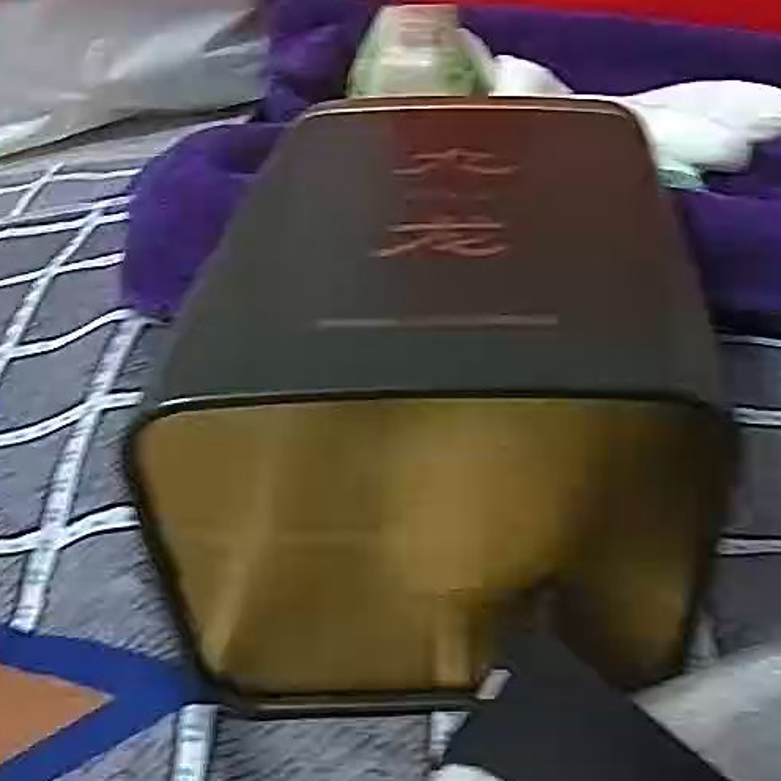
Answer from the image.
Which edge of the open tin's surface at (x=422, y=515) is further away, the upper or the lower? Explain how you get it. Normal (right, down, forward): (-0.08, 0.58, -0.81)
Result: lower
